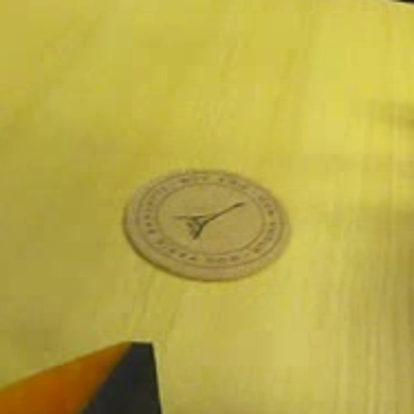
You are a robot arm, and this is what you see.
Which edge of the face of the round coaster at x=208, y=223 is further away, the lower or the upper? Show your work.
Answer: Normal (right, down, forward): [0.04, -0.71, -0.70]
Result: The upper edge
